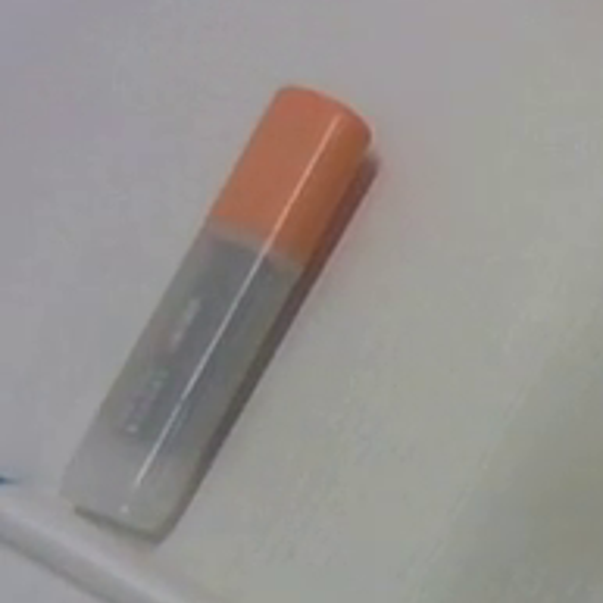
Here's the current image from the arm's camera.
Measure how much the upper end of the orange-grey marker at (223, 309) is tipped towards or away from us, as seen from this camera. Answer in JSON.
{"direction": "away", "degrees": 8}

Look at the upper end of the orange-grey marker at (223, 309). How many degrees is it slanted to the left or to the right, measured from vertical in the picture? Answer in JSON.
{"direction": "right", "degrees": 29}

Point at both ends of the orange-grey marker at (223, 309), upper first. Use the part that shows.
(338, 102) and (105, 519)

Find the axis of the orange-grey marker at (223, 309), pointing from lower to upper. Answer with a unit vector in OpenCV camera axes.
[0.47, -0.87, 0.16]

